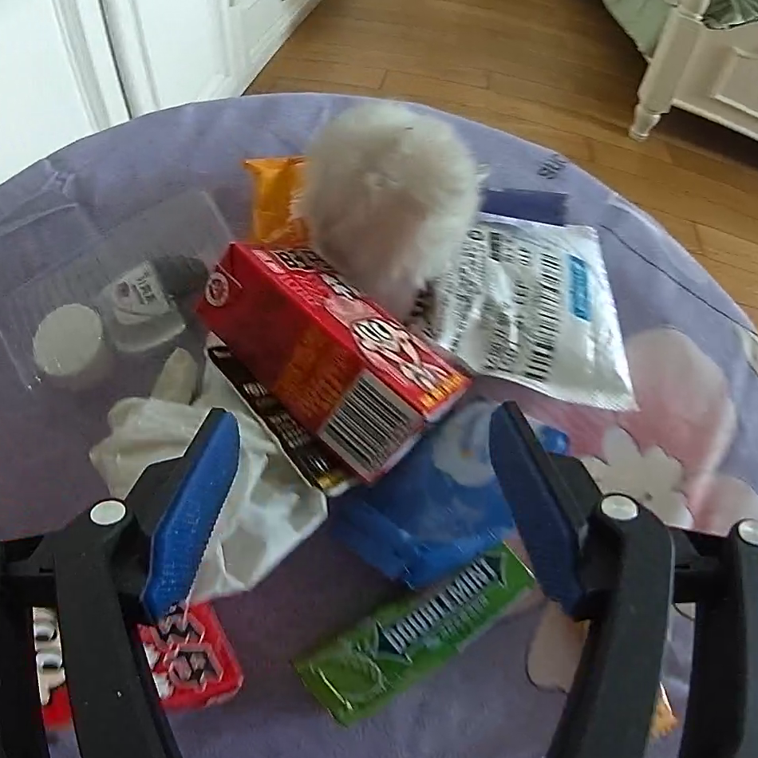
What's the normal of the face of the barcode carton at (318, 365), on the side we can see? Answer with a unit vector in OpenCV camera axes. x=-0.42, y=0.17, z=-0.89
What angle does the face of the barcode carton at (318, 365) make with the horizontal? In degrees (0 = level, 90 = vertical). 43°
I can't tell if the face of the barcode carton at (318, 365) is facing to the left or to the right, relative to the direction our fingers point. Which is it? left
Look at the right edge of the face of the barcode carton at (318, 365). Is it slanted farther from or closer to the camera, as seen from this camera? closer
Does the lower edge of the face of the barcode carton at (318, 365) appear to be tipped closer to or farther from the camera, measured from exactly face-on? farther
